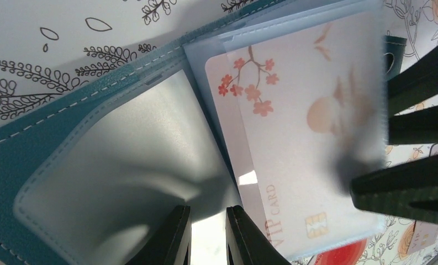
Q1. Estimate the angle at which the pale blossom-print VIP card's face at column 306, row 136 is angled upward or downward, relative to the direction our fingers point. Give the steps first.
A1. Normal (right, down, forward): x=0.18, y=0.32, z=-0.93
Fingers: x=-0.04, y=-0.42, z=0.90
Result: 6 degrees up.

